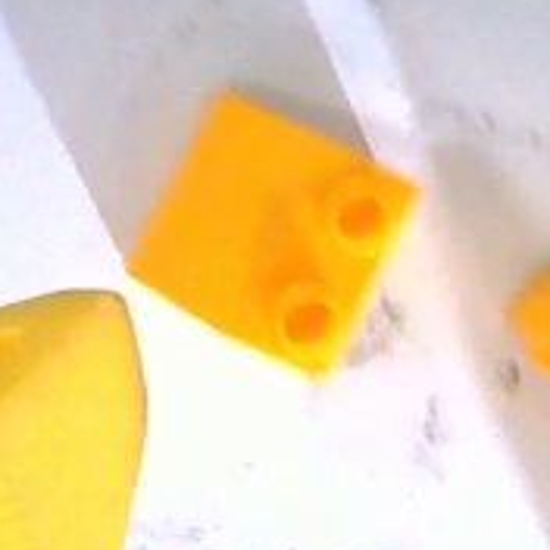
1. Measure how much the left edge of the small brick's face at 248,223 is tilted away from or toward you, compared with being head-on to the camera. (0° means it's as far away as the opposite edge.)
31 deg away.
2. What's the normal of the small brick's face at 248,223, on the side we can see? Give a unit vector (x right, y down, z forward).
x=-0.49, y=-0.12, z=-0.86
